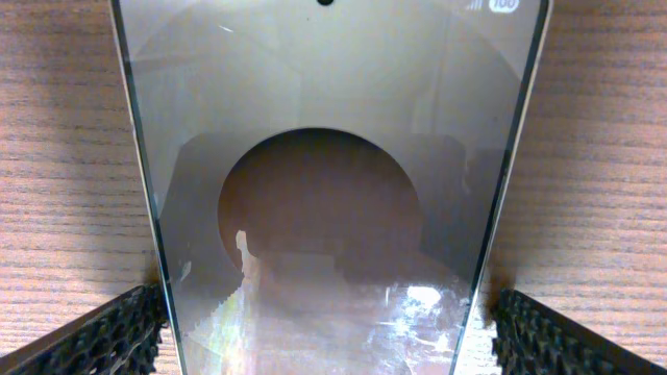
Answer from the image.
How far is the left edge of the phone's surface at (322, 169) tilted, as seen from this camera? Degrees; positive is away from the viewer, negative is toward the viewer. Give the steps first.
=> Normal (right, down, forward): x=-0.01, y=0.38, z=-0.93
Result: 2
